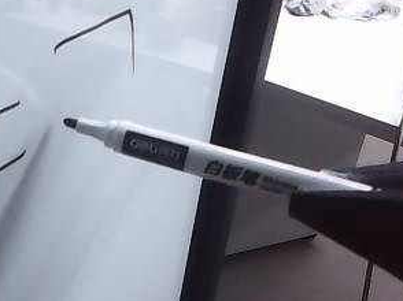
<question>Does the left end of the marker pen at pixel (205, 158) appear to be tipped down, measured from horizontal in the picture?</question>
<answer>no</answer>
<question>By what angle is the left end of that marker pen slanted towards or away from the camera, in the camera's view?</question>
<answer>5 degrees away</answer>
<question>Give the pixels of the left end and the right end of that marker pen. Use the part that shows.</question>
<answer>(63, 123) and (369, 197)</answer>
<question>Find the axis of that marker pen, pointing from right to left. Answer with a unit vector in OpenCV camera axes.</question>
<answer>[-0.97, -0.23, 0.09]</answer>
